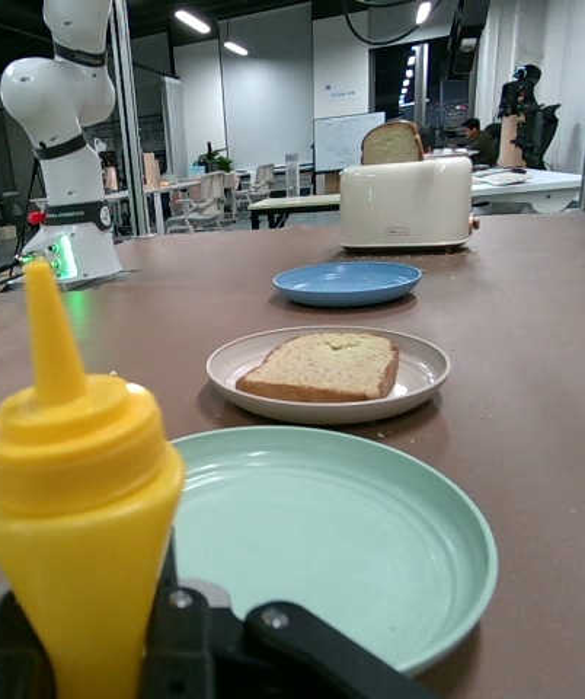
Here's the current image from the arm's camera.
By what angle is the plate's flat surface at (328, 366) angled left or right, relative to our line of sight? left by 3 degrees
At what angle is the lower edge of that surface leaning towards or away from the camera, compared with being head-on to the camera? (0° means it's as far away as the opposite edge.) towards by 70 degrees
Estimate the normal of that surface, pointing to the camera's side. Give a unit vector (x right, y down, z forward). (-0.04, -0.95, -0.32)
